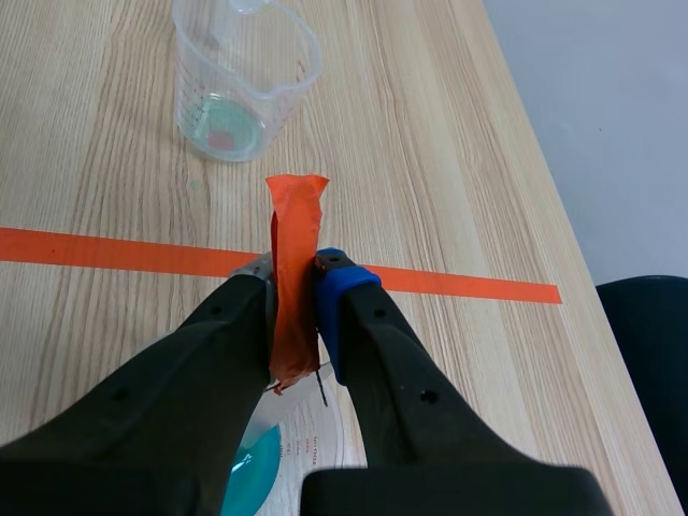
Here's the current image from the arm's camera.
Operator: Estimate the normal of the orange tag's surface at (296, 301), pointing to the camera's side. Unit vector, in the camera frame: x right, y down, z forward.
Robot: (0.76, 0.05, -0.65)
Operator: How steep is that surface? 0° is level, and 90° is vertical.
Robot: 35 degrees
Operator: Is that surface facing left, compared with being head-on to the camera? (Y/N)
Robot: N
